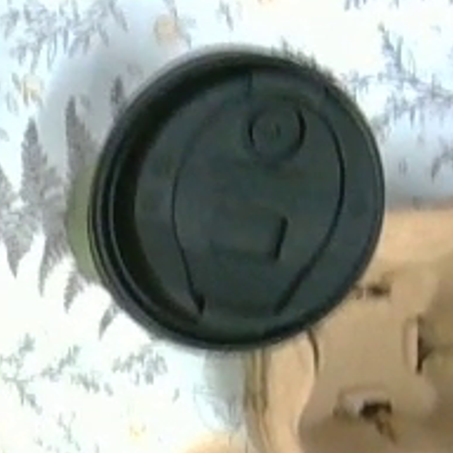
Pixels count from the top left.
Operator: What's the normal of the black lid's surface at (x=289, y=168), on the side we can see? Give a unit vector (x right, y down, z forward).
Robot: x=0.37, y=-0.05, z=-0.93
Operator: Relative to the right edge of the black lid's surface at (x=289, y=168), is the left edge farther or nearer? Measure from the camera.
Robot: nearer
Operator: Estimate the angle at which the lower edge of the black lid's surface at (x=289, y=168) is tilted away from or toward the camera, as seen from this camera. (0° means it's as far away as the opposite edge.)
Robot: 6 deg toward the camera
